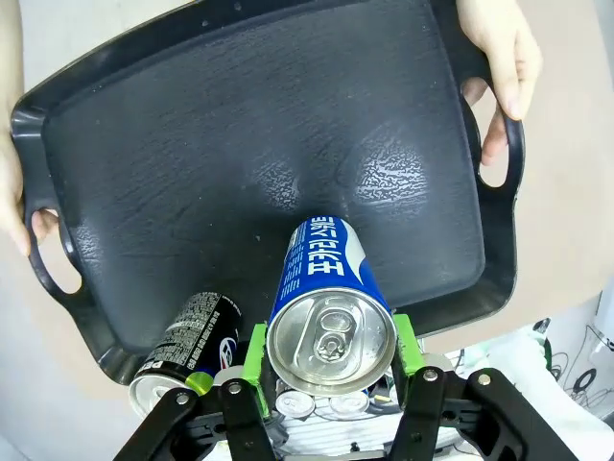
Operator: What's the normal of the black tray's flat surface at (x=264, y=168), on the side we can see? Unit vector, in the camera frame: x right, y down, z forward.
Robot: (-0.01, 0.29, -0.96)
